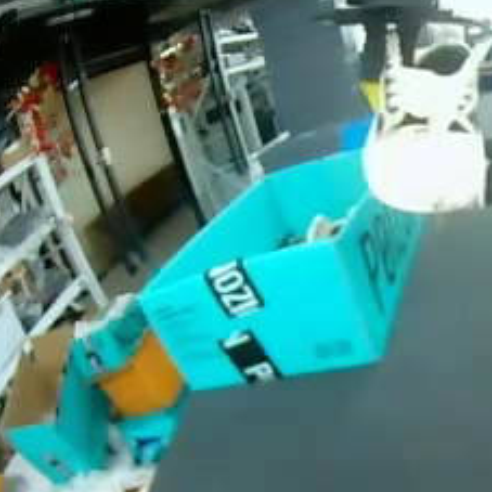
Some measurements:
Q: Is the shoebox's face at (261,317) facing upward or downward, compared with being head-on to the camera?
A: Downward.
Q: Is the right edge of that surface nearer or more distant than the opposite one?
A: Nearer.
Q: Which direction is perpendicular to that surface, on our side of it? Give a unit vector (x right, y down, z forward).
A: (-0.41, 0.44, -0.80)
